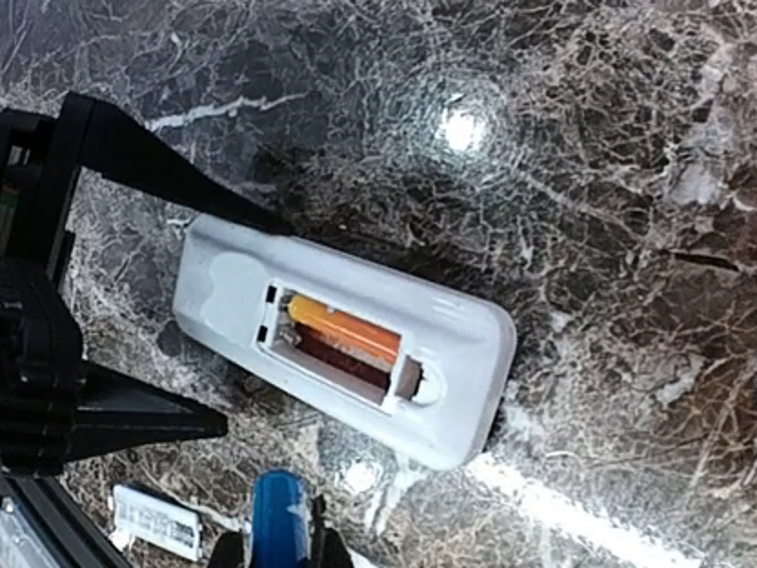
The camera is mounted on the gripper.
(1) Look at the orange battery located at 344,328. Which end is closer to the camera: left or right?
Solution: the right end
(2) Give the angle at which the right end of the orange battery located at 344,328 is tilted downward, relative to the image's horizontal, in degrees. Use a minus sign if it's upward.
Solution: 23
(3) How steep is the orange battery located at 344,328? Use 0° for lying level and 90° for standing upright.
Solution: 1 degree
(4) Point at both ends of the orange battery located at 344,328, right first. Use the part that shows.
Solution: 400,351 and 288,304
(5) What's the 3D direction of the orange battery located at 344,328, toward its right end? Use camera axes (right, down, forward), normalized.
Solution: x=0.81, y=0.29, z=-0.50
